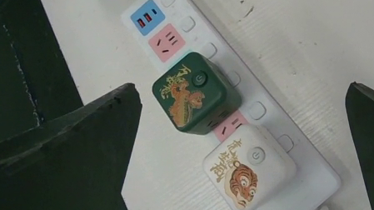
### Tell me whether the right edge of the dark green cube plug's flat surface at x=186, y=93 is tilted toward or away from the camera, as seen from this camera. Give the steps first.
Normal (right, down, forward): [-0.38, -0.13, -0.91]
Result: toward

